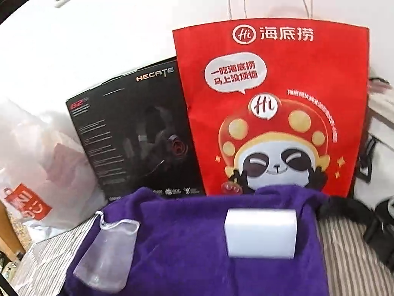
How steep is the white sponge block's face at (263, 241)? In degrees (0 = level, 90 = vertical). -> 81 deg
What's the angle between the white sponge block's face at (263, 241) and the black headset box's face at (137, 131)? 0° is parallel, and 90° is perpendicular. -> 8 deg
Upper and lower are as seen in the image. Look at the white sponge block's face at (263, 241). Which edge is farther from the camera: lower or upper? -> lower
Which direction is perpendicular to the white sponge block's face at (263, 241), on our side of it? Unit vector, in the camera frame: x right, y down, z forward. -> (-0.27, 0.28, -0.92)
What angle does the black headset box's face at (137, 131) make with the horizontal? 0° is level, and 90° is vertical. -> 90 deg
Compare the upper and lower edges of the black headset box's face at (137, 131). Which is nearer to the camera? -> upper
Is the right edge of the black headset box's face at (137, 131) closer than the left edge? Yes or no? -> yes
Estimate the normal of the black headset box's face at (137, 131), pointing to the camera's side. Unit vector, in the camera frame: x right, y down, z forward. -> (-0.24, 0.42, -0.88)
